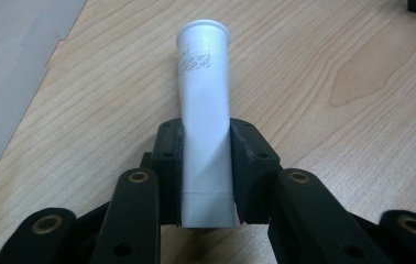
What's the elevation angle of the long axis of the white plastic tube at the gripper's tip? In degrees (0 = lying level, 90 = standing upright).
11°.
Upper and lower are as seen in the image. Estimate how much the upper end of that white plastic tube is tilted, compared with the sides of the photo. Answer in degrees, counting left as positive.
2
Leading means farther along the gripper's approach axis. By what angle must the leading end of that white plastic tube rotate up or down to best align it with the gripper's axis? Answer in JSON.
{"turn": "down", "degrees": 62}
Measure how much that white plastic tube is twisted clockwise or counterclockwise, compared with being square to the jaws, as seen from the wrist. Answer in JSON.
{"direction": "counterclockwise", "degrees": 1}
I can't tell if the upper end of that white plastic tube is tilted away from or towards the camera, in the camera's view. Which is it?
Away.
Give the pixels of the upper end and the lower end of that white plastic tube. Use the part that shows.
(202, 20) and (208, 227)
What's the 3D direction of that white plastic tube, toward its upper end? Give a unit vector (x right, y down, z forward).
x=-0.03, y=-0.98, z=0.18
